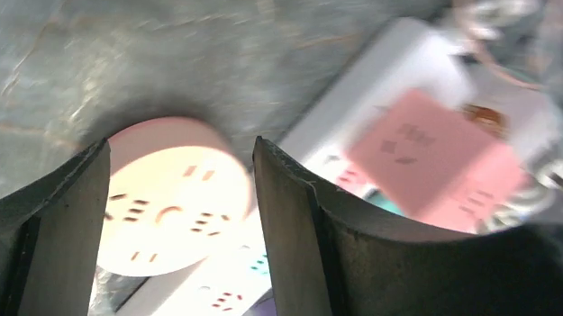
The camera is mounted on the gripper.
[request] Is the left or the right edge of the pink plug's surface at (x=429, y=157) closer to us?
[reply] the right edge
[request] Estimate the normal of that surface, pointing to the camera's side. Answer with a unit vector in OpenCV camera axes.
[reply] (-0.56, -0.35, -0.75)
